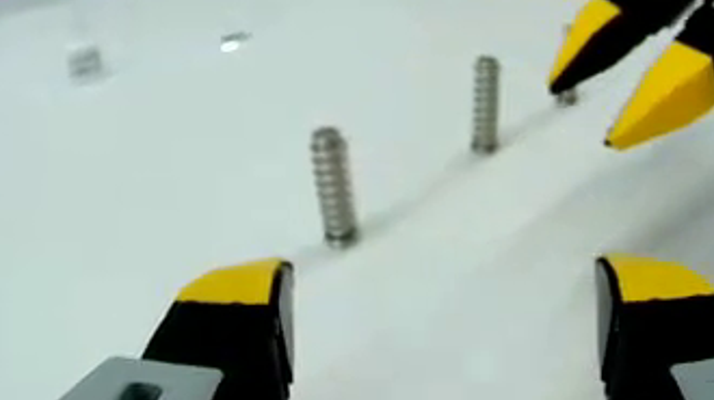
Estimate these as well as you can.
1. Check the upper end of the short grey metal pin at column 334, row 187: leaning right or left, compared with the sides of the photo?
left
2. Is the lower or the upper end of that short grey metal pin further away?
lower
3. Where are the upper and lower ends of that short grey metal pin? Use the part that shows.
column 326, row 127 and column 343, row 247
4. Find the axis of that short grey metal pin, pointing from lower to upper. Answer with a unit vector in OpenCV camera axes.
[-0.08, -0.77, -0.63]
